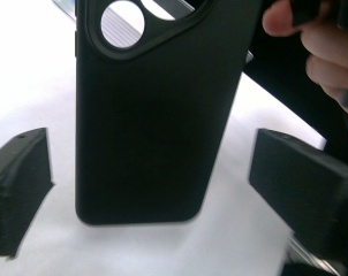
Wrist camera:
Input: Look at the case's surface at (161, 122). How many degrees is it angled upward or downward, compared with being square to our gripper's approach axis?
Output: downward by 11°
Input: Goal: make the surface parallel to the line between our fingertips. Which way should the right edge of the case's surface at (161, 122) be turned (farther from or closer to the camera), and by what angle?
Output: turn it closer to the camera by 11°
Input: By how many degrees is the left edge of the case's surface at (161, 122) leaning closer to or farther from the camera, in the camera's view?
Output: closer to the camera by 20°
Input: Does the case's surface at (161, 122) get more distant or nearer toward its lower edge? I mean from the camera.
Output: more distant
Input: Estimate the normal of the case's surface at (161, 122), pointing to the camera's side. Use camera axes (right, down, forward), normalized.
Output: x=0.35, y=0.47, z=-0.81
